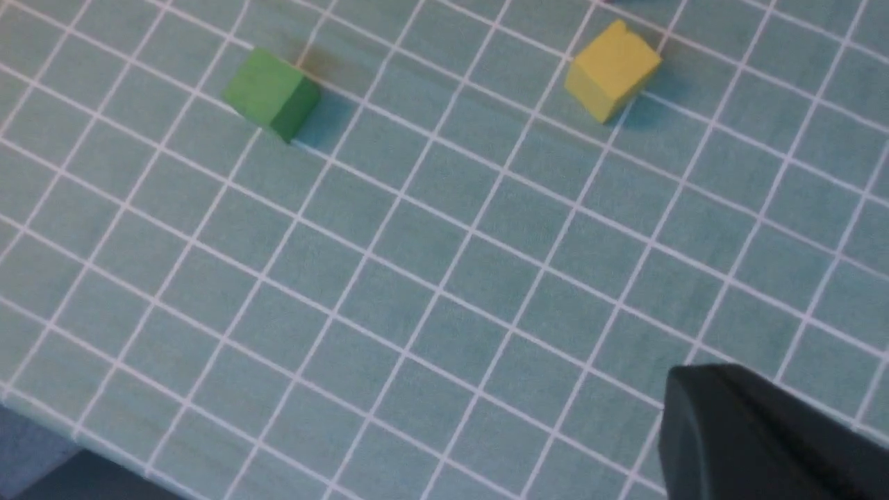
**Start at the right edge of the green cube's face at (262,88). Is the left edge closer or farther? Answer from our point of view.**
Farther

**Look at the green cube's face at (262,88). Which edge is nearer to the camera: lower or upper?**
The lower edge

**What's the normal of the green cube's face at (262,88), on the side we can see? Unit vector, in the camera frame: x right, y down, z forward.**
[-0.08, -0.13, -0.99]

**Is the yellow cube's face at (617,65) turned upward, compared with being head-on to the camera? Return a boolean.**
True

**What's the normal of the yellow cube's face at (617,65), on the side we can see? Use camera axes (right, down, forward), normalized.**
[-0.08, -0.14, -0.99]

